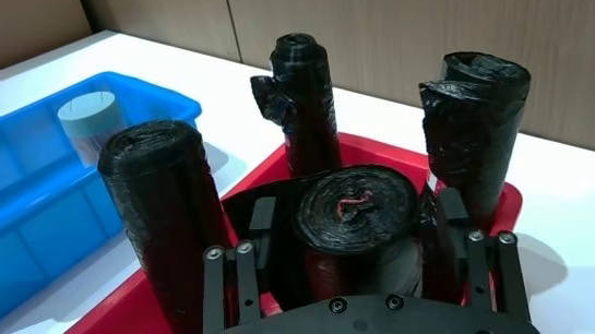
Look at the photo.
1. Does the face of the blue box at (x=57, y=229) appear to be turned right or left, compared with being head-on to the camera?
right
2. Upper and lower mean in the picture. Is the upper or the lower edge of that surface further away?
lower
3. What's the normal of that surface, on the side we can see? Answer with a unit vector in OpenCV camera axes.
[0.78, 0.34, -0.53]
